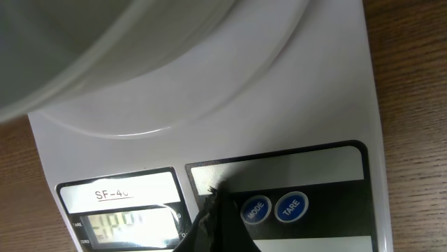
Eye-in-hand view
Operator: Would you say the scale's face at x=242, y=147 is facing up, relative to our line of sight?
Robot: No
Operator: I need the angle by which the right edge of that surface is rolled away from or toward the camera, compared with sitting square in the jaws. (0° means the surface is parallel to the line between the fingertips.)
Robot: Toward by 13 deg
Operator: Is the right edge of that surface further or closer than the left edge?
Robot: Closer
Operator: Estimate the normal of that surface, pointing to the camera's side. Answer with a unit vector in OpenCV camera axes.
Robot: x=-0.22, y=0.23, z=-0.95
